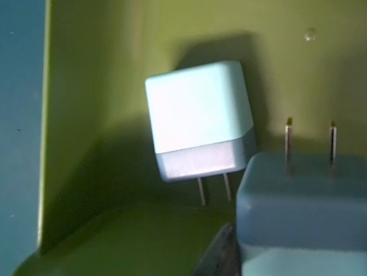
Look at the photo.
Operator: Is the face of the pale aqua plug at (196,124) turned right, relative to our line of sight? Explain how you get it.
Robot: Normal (right, down, forward): [-0.34, 0.22, -0.92]
Result: Nope.
